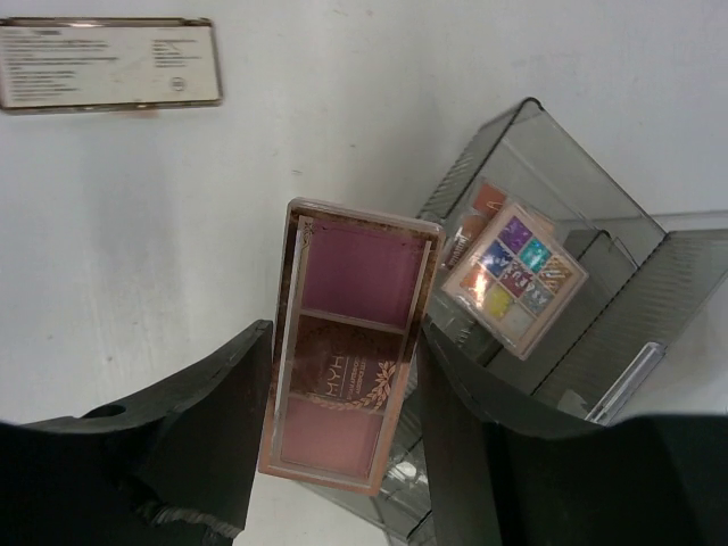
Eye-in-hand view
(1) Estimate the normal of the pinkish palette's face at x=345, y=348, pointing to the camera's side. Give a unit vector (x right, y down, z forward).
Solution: x=-0.03, y=0.26, z=-0.96
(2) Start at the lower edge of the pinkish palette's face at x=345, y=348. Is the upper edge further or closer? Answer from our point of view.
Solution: closer
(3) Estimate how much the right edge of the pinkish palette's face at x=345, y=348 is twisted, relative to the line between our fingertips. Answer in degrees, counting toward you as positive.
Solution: 2
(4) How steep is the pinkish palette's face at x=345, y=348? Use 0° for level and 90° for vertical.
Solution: 19°
